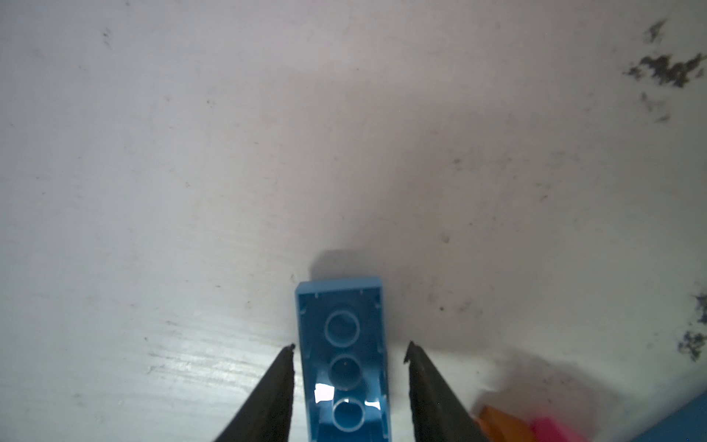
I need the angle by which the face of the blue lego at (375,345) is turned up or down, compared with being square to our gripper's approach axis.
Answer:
21° up
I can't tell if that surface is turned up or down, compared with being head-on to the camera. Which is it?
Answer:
down
